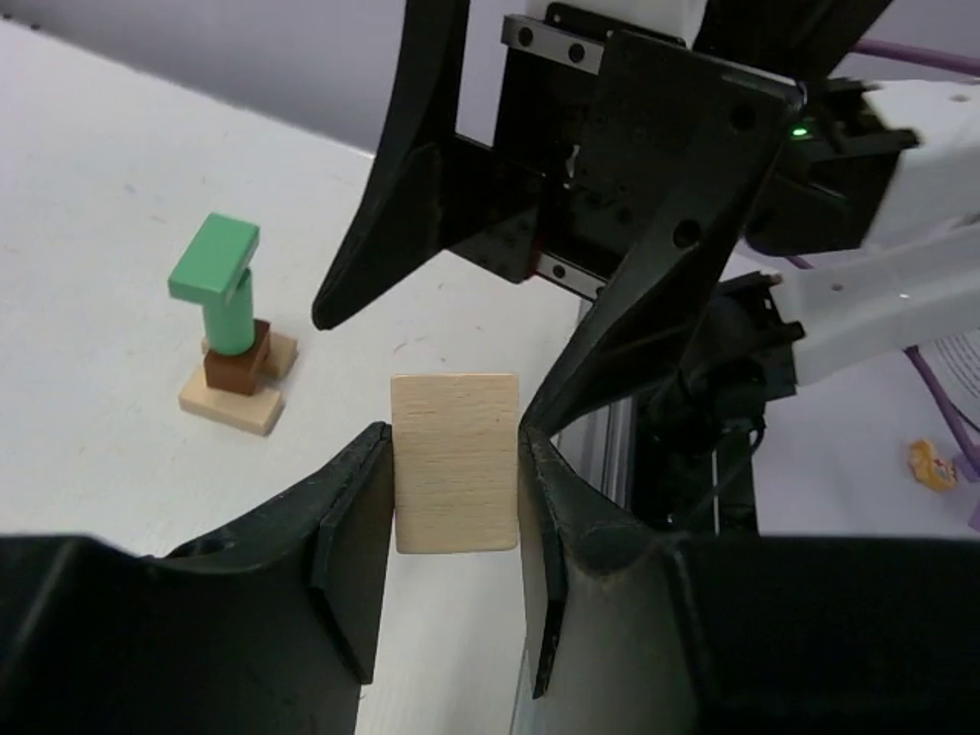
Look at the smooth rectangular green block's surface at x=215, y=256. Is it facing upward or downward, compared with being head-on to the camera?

Upward.

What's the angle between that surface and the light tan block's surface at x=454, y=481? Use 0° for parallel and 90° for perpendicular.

46°.

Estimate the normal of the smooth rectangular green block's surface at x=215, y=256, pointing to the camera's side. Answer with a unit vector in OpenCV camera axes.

x=0.28, y=-0.58, z=-0.76

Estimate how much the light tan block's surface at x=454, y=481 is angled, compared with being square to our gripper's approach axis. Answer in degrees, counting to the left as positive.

-3

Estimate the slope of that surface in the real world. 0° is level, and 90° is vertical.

47°.

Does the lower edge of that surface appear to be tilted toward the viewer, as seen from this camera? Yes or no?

No.

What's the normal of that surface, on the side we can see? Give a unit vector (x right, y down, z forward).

x=0.04, y=0.12, z=-0.99

